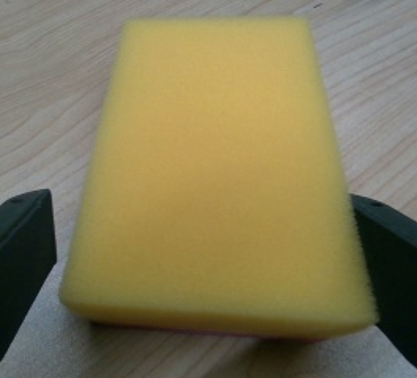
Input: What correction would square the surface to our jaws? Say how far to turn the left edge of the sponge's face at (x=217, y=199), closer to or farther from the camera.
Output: turn it closer to the camera by 4°
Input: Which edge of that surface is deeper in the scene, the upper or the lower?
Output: upper
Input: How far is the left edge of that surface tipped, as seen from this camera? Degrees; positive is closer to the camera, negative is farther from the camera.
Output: 6
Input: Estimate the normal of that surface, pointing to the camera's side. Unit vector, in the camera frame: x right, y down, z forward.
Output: x=0.06, y=-0.50, z=-0.87
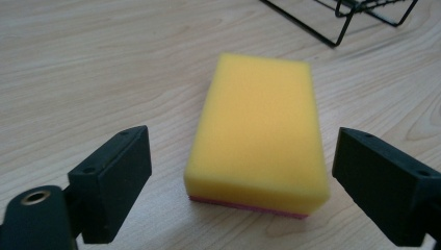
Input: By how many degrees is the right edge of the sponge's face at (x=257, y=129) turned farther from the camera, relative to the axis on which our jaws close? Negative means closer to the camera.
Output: 2
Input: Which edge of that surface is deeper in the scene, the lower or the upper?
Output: upper
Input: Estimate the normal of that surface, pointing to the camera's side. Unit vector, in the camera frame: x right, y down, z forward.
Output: x=0.03, y=-0.65, z=-0.76
